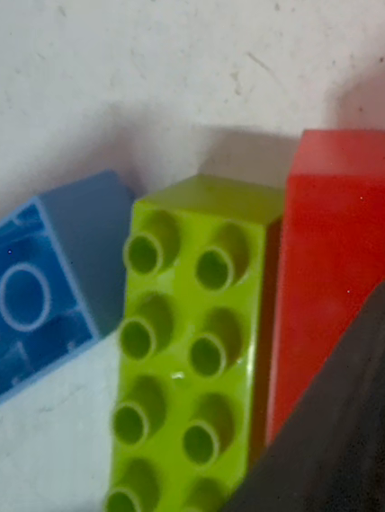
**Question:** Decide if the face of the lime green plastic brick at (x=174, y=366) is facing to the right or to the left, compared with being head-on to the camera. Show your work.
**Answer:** Normal (right, down, forward): x=-0.63, y=0.29, z=-0.73
Result: Left

